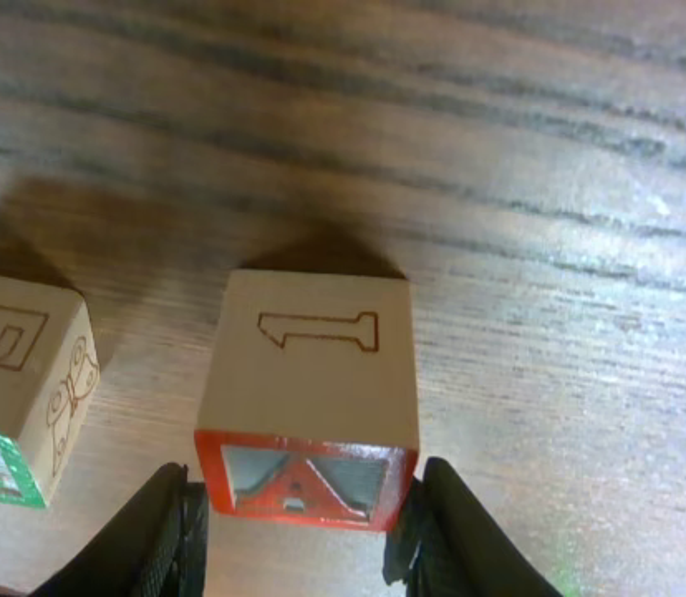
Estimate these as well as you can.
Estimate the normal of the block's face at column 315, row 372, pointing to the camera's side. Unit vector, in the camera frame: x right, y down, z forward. (0.07, -0.58, -0.81)
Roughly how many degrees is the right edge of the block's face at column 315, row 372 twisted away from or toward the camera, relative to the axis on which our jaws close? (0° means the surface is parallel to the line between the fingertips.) 2° toward
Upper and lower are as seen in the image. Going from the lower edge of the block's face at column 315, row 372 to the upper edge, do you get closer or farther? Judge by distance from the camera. farther
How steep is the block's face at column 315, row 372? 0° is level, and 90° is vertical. 82°
